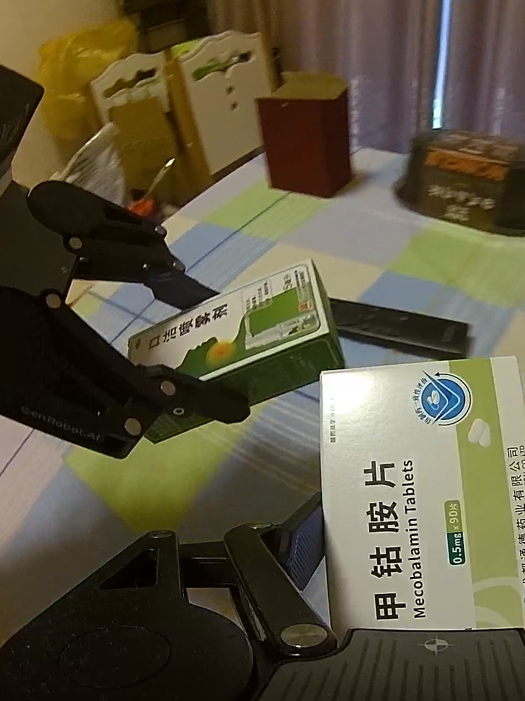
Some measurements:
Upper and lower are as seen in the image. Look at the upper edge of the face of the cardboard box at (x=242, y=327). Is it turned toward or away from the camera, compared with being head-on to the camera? Away from the camera
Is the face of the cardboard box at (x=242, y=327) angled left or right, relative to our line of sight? Left
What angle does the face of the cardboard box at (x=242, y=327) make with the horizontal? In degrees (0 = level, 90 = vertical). 11 degrees
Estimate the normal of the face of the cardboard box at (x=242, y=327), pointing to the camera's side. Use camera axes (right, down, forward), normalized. x=-0.40, y=-0.57, z=-0.72
